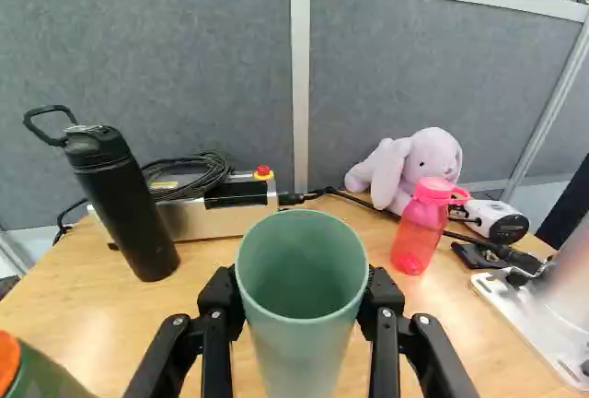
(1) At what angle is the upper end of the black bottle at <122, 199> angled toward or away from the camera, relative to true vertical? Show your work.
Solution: Ends: upper <74, 101>; lower <163, 277>
Axis, lower to upper (right, down, forward): [-0.08, -0.90, -0.43]
Up: [-0.01, -0.87, -0.50]
Result: 6 deg away from the camera
